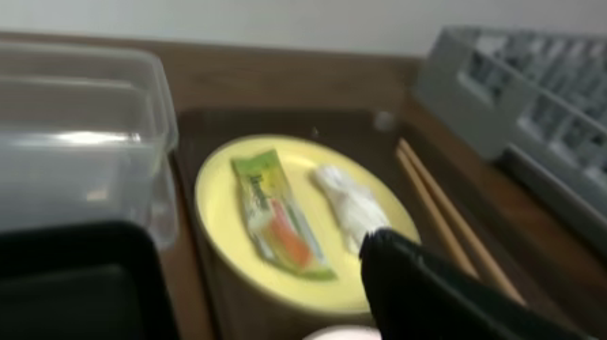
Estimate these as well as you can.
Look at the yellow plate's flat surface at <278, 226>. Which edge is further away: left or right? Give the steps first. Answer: Normal (right, down, forward): (0.31, -0.68, -0.66)
Result: Right.
